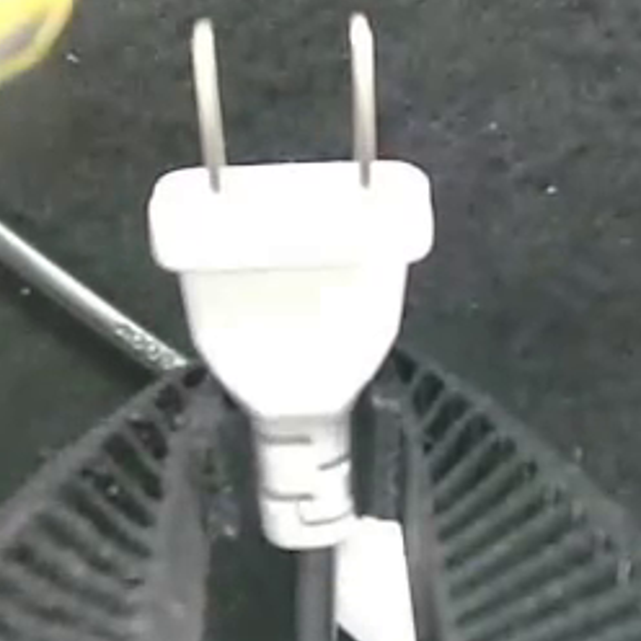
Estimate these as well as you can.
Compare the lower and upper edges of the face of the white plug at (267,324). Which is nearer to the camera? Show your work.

Normal (right, down, forward): [-0.04, 0.45, -0.89]
Result: Upper.

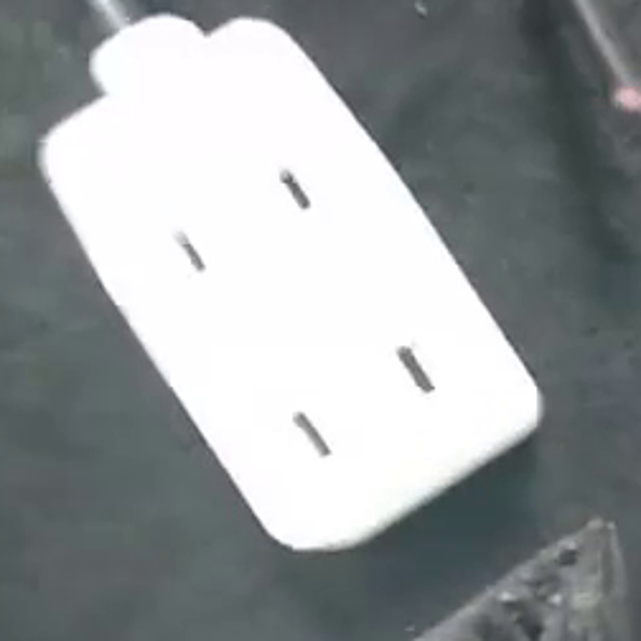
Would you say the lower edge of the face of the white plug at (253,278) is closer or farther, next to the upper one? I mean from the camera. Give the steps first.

Normal (right, down, forward): [-0.18, -0.15, -0.97]
Result: Closer.

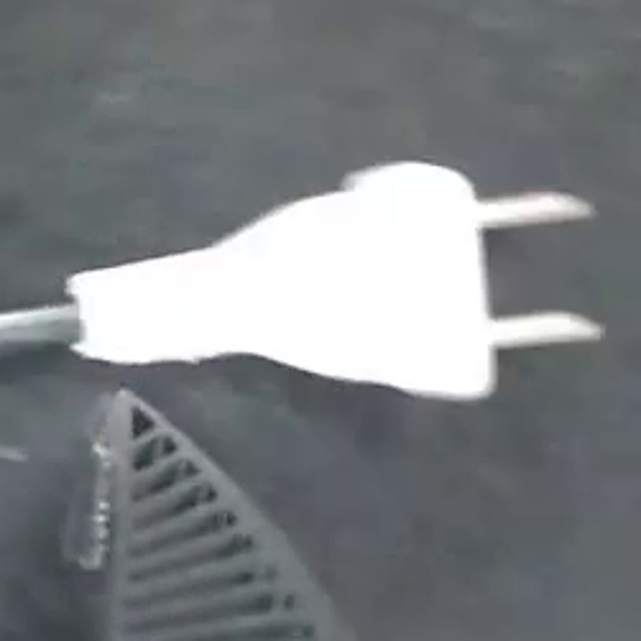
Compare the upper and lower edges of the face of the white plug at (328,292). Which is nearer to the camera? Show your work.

Normal (right, down, forward): [0.42, 0.17, -0.89]
Result: Upper.

